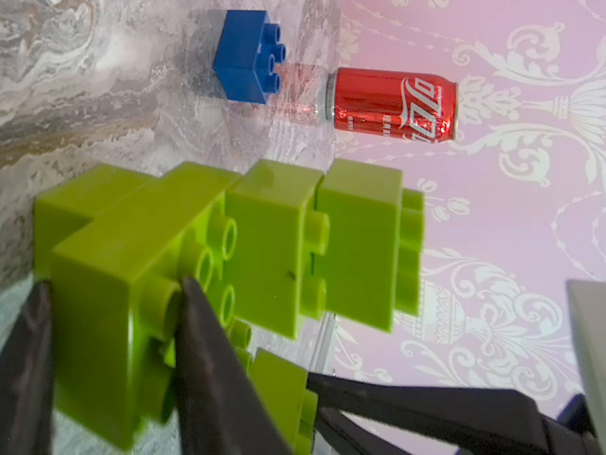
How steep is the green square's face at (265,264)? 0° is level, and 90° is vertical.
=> 76 deg
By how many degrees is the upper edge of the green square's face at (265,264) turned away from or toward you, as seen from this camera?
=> toward by 31 deg
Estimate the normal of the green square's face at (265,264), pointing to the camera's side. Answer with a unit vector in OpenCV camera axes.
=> (0.03, 0.46, -0.89)
